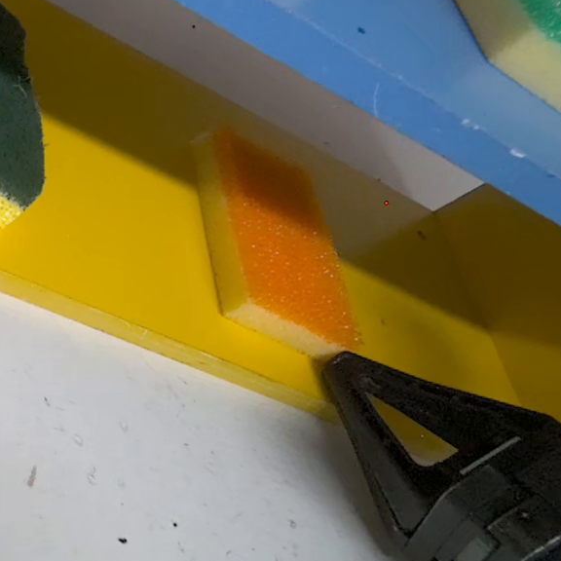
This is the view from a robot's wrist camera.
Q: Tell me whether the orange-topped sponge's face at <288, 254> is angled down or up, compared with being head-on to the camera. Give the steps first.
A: Normal (right, down, forward): x=0.73, y=-0.46, z=-0.50
Result: up
